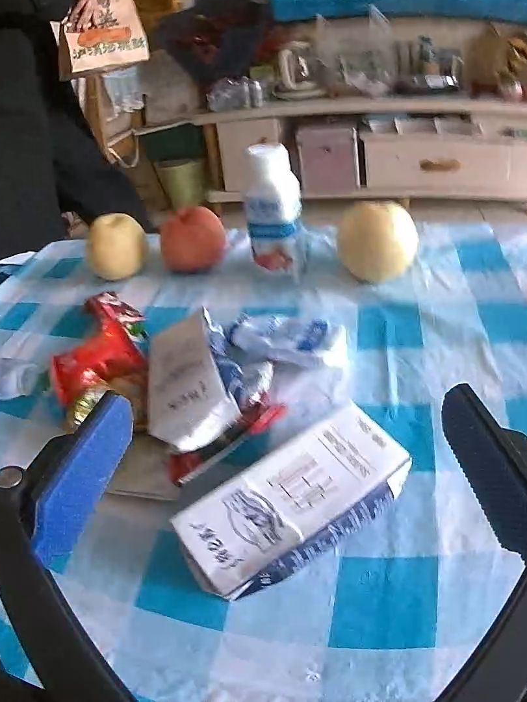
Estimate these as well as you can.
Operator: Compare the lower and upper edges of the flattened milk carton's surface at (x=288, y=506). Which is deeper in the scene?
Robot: The upper edge.
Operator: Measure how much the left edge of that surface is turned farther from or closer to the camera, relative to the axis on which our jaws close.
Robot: 6 deg farther from the camera.
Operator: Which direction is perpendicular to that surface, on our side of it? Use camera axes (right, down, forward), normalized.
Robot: x=-0.13, y=-0.63, z=-0.76
